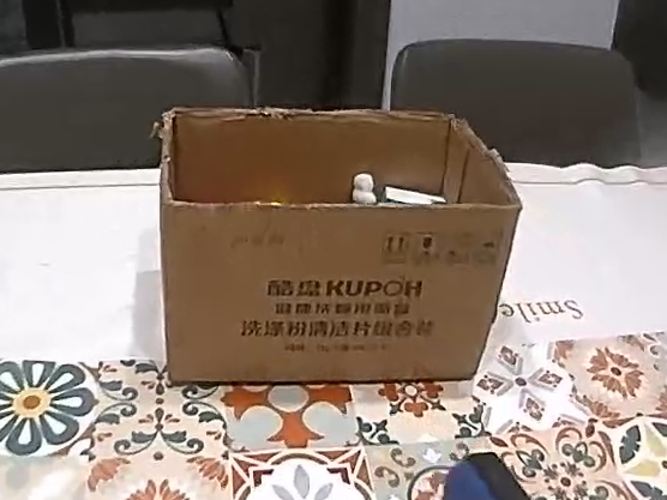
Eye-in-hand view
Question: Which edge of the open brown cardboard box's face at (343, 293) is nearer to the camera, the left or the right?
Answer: The left edge

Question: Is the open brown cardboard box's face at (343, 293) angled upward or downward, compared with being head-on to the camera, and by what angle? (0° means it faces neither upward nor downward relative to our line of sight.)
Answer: 39 degrees downward

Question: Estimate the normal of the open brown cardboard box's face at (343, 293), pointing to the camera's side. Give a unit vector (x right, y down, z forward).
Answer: (0.13, 0.57, -0.81)

